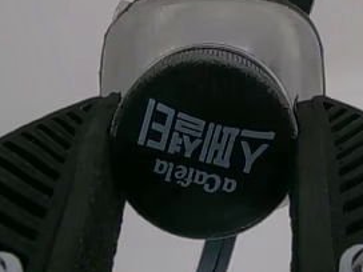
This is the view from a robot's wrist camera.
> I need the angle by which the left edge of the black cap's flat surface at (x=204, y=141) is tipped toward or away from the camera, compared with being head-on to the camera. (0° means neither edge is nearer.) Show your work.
Normal (right, down, forward): x=-0.14, y=0.24, z=-0.96
Result: 6° away
